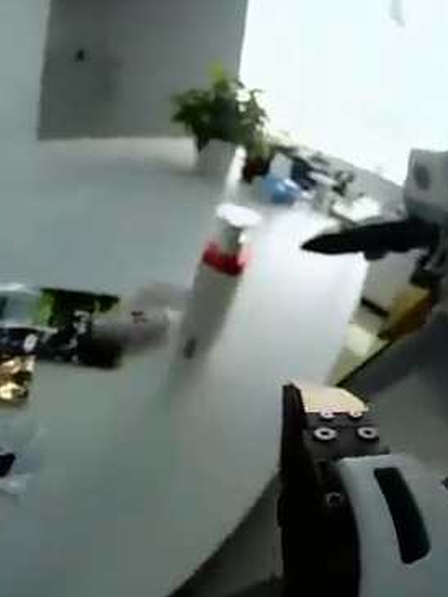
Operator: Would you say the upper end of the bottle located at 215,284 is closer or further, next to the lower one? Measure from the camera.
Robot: Closer.
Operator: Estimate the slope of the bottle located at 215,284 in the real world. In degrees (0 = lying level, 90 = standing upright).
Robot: 84°.
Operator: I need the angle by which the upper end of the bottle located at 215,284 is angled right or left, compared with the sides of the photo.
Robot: Right by 19°.
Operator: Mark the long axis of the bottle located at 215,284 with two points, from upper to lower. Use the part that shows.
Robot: 239,206 and 186,361
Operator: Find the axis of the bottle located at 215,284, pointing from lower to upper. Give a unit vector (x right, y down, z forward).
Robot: [0.31, -0.85, -0.42]
